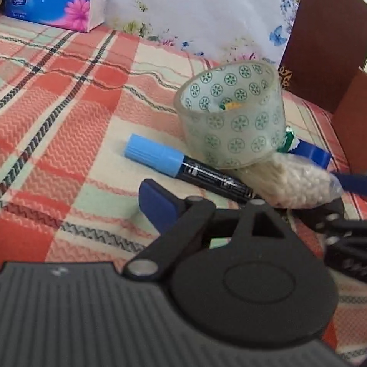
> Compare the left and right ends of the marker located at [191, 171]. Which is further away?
The right end
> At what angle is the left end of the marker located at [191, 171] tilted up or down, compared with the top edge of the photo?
24° up
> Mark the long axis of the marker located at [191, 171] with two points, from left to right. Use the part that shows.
[127, 143] and [254, 199]
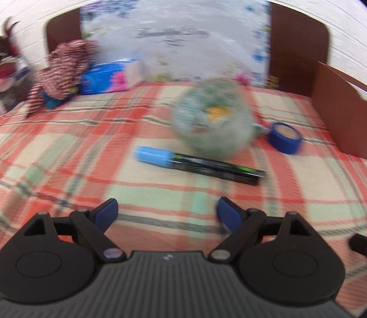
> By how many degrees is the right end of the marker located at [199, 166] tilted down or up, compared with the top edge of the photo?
12° down
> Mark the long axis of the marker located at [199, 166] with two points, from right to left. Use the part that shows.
[264, 179] and [134, 152]
